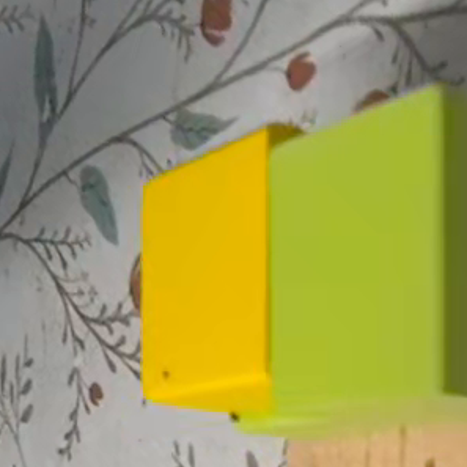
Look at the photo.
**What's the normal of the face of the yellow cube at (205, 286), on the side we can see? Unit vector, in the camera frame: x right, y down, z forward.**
x=-0.82, y=-0.16, z=-0.54

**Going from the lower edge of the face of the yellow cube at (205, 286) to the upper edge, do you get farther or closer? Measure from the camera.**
farther

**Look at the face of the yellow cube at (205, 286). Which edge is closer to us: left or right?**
right

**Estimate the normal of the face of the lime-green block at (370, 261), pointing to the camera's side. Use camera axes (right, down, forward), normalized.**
x=-0.82, y=-0.15, z=-0.56

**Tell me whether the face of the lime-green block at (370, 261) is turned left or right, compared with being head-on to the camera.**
left

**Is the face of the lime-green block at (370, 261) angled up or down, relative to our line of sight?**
up

